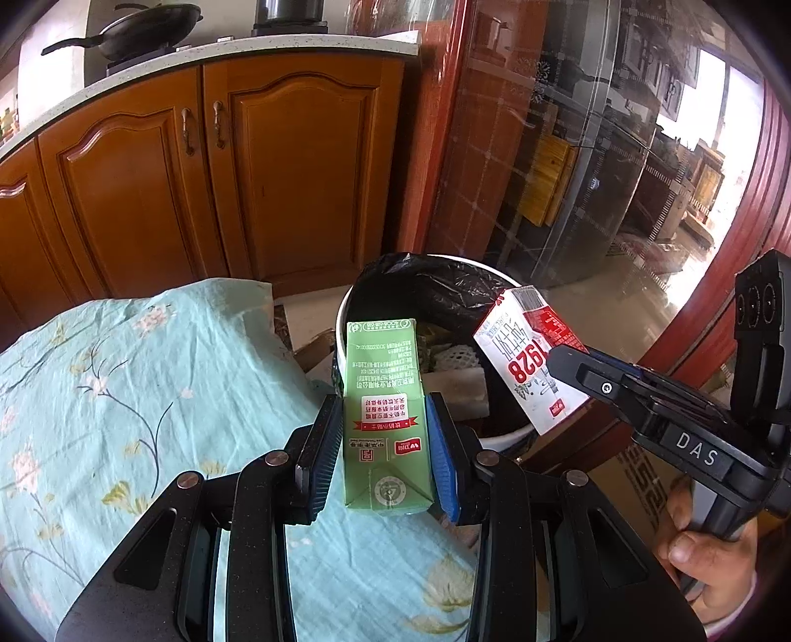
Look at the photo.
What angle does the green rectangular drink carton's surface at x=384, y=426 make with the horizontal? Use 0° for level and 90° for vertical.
13°.

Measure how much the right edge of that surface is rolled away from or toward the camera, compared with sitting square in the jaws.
7° toward the camera.

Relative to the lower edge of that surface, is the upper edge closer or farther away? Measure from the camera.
Farther away.

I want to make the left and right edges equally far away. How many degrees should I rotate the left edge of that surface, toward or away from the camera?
Turn it 5° toward the camera.

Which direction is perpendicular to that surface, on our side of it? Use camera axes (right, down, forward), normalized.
[-0.06, -0.58, -0.81]

